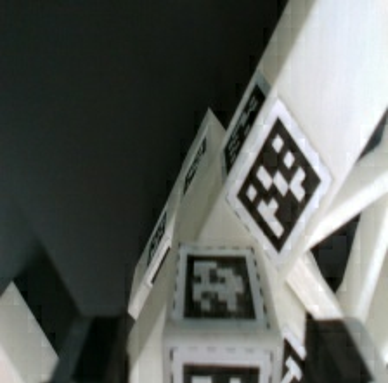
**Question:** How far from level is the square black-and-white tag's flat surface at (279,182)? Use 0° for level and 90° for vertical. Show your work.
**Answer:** Normal (right, down, forward): (-0.06, 0.34, -0.94)
Up: (-0.04, 0.36, -0.93)
Result: 2°.

